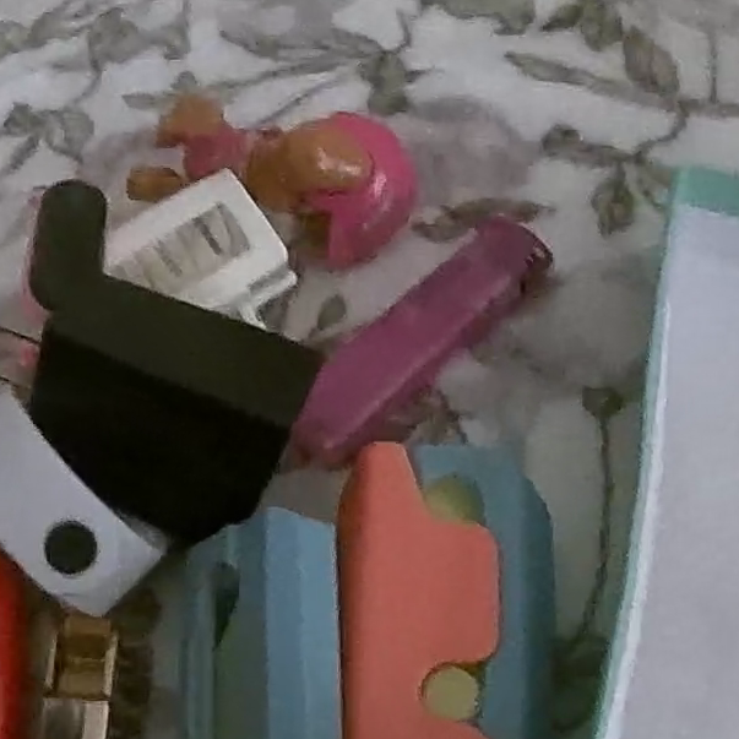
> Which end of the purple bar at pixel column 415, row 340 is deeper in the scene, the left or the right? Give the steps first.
Ends: right column 531, row 231; left column 300, row 452
Axis, left to right (right, down, forward): x=0.68, y=-0.66, z=0.32
Result: right
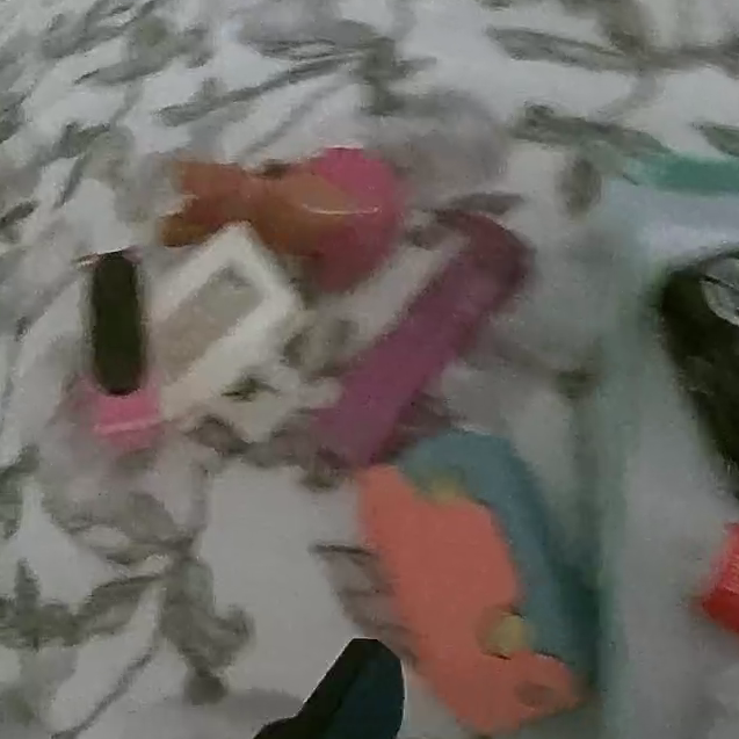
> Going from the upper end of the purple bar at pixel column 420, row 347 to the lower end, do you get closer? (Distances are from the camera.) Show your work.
Ends: lower column 329, row 464; upper column 516, row 235
Axis, upper to lower (right, down, forward): x=-0.63, y=0.77, z=-0.12
Result: yes
